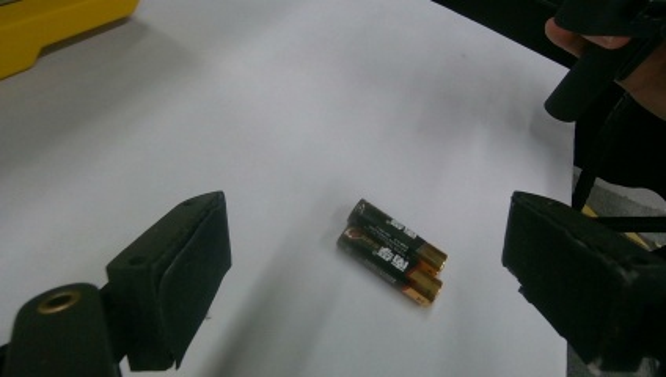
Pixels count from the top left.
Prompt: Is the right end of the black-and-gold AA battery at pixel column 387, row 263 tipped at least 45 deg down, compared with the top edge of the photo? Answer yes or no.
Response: No

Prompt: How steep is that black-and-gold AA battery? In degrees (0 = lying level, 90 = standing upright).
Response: 1 deg

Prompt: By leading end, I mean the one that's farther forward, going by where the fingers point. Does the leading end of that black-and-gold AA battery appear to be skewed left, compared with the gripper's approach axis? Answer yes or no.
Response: Yes

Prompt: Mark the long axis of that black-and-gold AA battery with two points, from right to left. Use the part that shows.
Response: column 436, row 296 and column 342, row 233

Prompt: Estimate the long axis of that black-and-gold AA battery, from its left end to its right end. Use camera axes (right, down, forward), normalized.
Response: [0.83, 0.54, -0.11]

